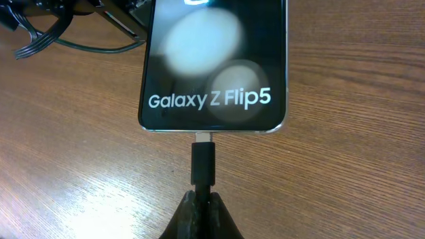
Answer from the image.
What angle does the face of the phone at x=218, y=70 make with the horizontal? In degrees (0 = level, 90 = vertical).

6 degrees.

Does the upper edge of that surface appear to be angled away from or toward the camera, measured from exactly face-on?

Away.

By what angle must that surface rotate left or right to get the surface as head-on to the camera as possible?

Turn it right by 17 degrees.

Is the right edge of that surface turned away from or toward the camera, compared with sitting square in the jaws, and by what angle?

Toward by 19 degrees.

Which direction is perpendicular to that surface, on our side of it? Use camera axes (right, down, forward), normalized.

[-0.29, -0.17, -0.94]

